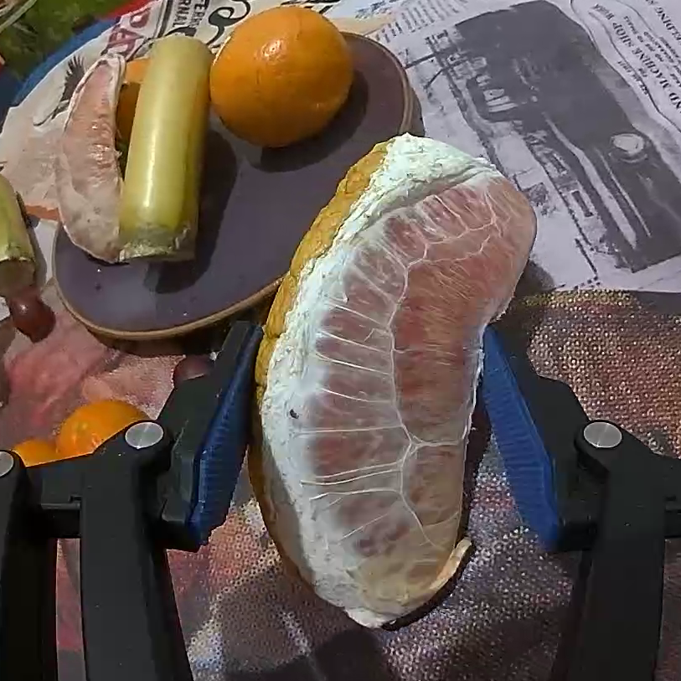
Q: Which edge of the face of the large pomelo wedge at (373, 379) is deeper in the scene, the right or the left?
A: Right
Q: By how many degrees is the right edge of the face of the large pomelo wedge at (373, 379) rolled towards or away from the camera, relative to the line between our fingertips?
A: Away by 24°
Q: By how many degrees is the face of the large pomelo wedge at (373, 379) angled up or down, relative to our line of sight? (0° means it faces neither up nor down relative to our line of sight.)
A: 0°
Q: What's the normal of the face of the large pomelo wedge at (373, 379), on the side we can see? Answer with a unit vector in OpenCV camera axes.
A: (0.36, -0.06, -0.93)
